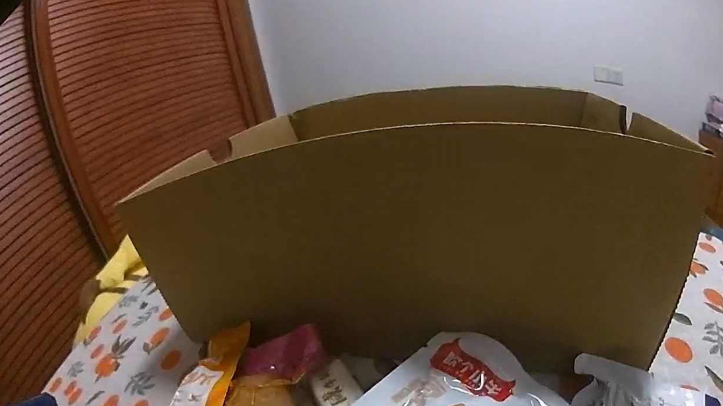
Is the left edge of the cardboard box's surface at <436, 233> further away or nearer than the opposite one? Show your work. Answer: Normal (right, down, forward): x=-0.31, y=0.43, z=-0.85
Result: Further away.
